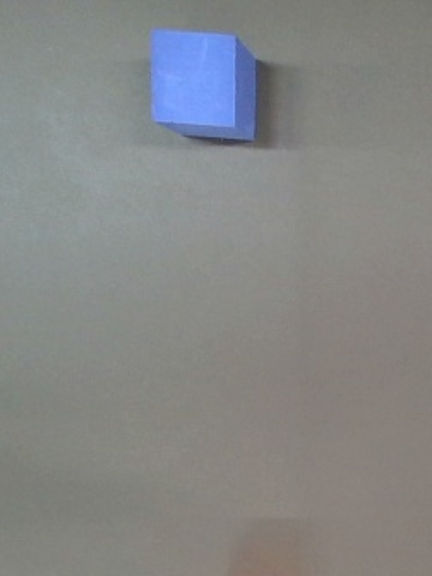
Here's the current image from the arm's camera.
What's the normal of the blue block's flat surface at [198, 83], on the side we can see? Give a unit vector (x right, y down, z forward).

x=-0.28, y=0.06, z=-0.96

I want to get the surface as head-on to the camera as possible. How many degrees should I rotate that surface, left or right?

Turn it right by 17°

